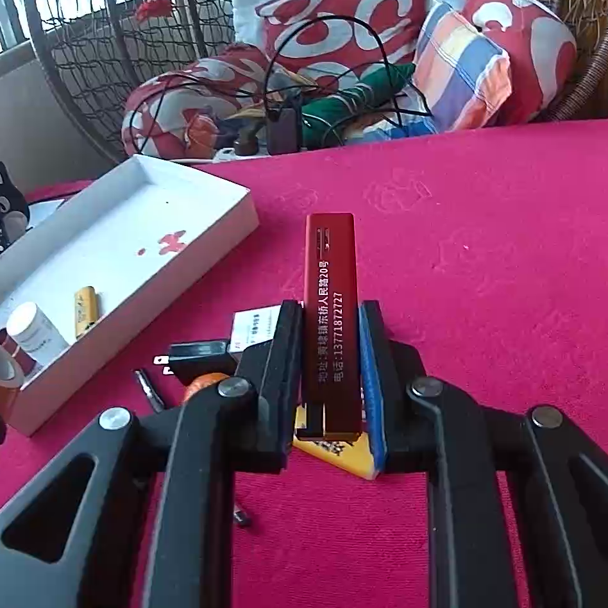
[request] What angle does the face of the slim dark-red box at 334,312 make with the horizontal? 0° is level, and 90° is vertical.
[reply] 19°
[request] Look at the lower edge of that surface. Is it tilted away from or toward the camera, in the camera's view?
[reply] toward the camera
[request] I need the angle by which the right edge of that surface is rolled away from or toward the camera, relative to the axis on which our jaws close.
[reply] 0°
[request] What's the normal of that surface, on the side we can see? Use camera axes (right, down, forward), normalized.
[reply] x=-0.04, y=-0.46, z=-0.89
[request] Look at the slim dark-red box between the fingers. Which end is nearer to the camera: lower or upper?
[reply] the lower end
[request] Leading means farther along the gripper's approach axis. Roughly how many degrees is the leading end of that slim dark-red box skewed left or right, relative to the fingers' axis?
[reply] left by 1°
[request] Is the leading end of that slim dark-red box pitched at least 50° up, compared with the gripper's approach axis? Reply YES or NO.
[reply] NO
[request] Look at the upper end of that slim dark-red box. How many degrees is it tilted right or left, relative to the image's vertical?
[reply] left by 1°
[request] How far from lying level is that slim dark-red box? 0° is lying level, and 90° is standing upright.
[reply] 13°
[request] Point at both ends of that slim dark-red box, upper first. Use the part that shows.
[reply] 328,213 and 334,441
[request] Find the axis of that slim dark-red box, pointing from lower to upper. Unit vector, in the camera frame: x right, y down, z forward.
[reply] x=0.02, y=-0.89, z=0.46
